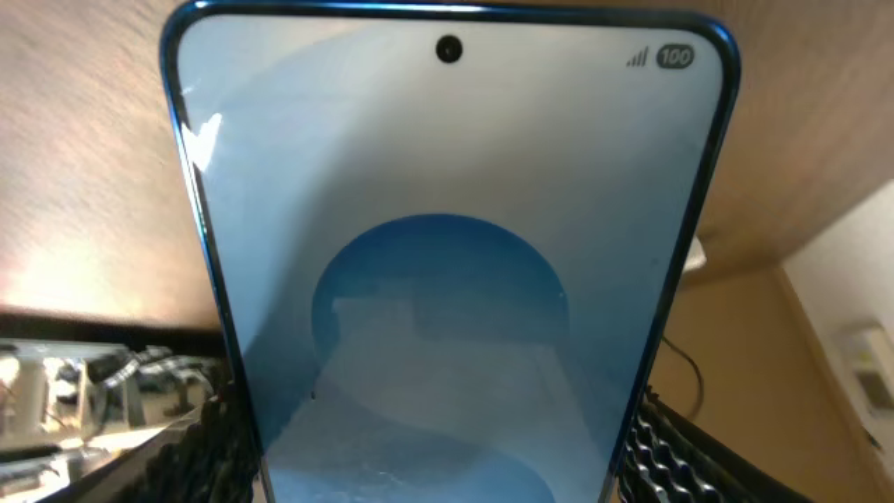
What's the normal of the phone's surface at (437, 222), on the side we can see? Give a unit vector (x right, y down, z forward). (-0.02, 0.43, -0.90)
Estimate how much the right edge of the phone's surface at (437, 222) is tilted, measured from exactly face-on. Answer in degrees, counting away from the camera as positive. -2
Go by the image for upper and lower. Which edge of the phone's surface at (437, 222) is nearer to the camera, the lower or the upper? upper
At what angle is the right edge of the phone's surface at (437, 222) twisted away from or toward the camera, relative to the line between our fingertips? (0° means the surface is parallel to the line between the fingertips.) 1 degree toward
